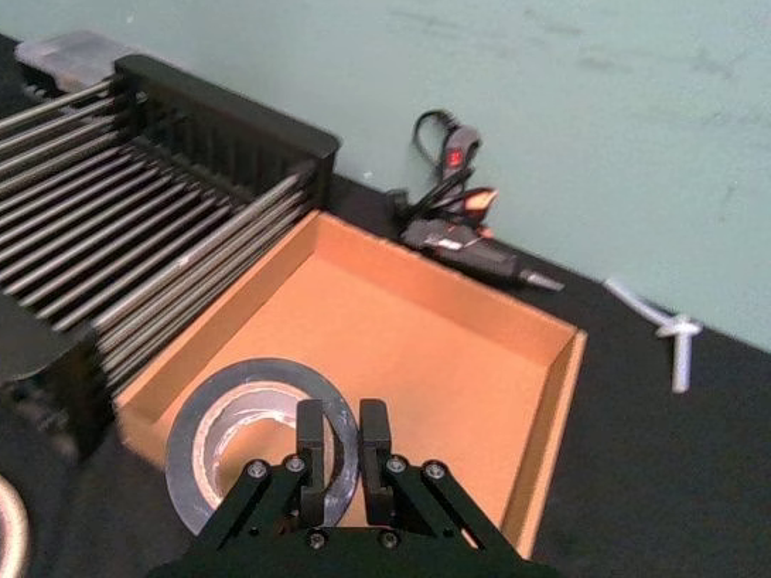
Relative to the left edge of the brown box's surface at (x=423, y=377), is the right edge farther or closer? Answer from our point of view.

Farther.

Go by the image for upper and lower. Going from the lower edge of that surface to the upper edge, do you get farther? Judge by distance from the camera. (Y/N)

Y

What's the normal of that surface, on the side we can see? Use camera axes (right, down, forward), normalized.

(0.20, -0.70, -0.69)

